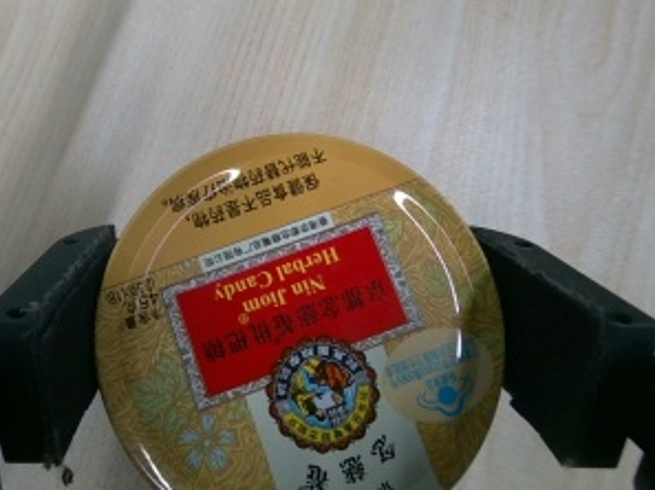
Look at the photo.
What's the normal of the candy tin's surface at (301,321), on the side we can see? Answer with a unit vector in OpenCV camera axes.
x=0.18, y=-0.13, z=-0.98

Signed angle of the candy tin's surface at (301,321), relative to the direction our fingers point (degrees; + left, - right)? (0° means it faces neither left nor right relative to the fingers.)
-1

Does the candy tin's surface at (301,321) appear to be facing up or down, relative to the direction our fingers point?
up

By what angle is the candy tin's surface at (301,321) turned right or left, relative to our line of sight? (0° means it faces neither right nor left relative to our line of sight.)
7 degrees right

